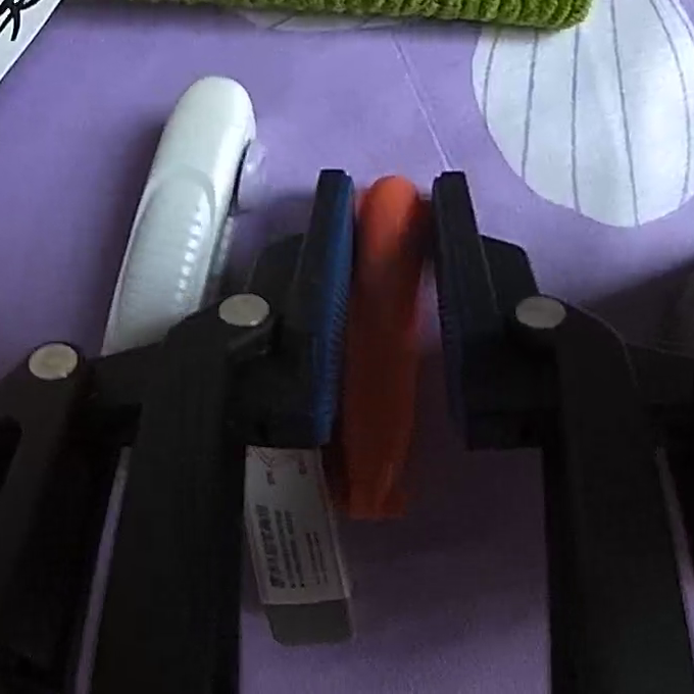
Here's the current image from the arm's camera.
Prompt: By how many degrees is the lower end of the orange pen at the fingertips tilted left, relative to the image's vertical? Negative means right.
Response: 4

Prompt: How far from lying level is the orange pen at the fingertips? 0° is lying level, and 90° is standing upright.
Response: 2 degrees

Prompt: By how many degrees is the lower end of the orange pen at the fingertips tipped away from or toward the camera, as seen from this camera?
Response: toward the camera by 2 degrees

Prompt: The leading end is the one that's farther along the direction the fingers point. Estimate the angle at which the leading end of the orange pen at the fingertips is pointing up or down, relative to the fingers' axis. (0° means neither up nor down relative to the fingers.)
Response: up by 44 degrees

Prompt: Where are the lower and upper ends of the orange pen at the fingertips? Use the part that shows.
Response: column 367, row 520 and column 394, row 176

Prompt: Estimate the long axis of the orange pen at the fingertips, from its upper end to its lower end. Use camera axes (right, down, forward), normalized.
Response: [-0.09, 1.00, -0.03]

